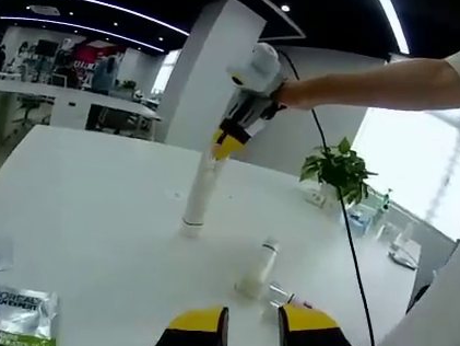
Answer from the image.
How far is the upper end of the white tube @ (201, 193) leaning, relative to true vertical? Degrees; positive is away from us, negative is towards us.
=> 2
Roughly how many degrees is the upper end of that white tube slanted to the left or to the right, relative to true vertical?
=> 0°
